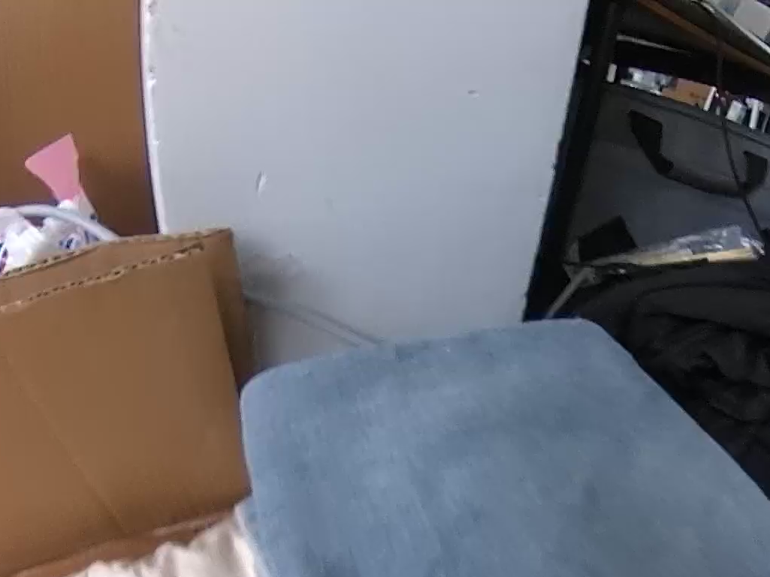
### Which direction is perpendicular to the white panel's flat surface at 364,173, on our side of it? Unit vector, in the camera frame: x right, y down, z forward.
(0.32, 0.42, -0.85)

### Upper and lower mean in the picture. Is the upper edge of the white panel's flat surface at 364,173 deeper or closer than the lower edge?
Closer

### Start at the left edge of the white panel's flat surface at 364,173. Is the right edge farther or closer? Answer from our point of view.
Farther

